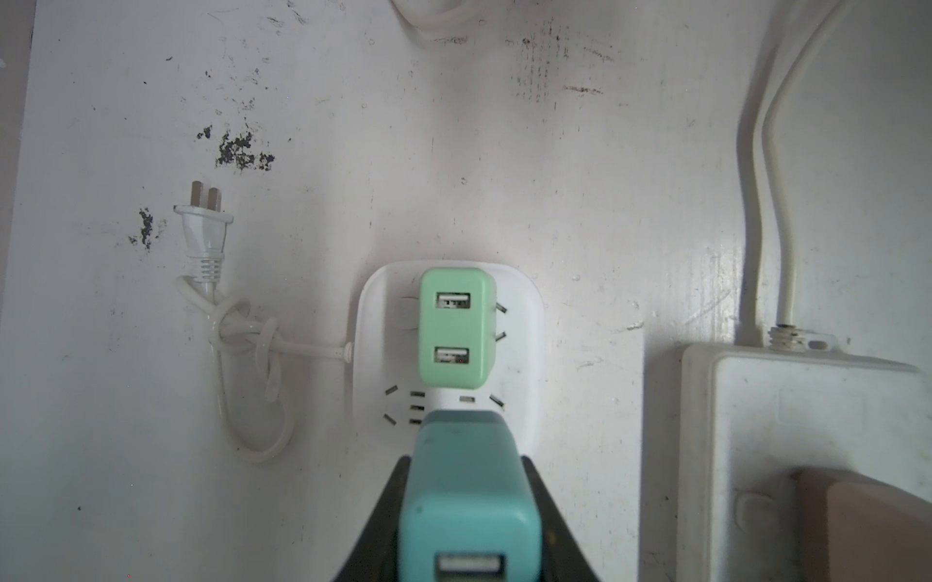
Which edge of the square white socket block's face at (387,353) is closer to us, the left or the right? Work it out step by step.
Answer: Normal (right, down, forward): (-0.18, -0.02, -0.98)
Result: right
